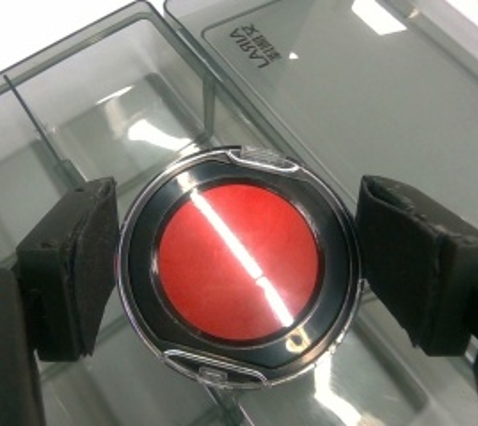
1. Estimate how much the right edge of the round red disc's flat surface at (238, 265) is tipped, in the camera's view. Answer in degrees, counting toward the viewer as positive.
-3
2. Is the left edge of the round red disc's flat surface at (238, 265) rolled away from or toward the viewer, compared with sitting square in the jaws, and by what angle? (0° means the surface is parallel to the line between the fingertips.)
Away by 1°
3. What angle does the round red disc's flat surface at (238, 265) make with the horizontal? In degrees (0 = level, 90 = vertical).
2°
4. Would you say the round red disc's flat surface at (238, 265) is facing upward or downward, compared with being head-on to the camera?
Up
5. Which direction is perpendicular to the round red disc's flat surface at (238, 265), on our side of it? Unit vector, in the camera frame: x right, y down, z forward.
x=0.06, y=-0.31, z=-0.95
